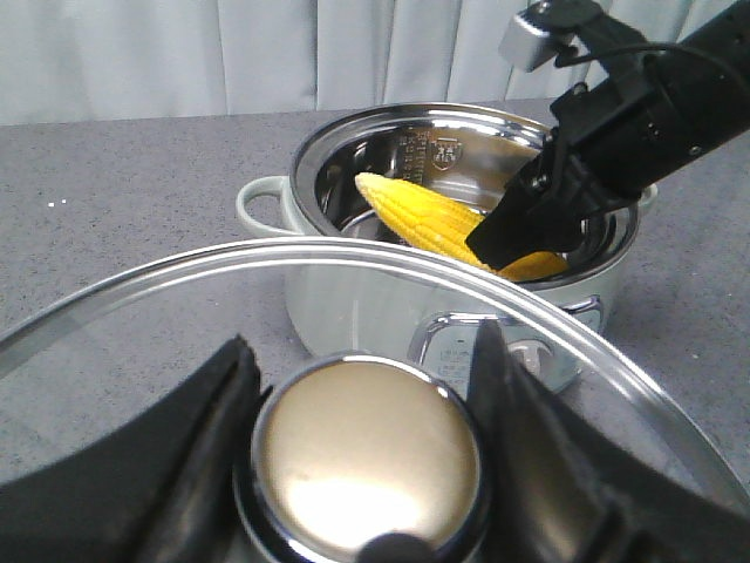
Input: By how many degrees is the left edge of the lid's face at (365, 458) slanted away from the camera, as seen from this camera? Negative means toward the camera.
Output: -4
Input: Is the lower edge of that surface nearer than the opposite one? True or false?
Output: true
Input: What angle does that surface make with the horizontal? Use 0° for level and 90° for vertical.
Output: 1 degree
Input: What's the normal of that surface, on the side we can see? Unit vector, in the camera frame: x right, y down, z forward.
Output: [0.08, -0.73, -0.67]
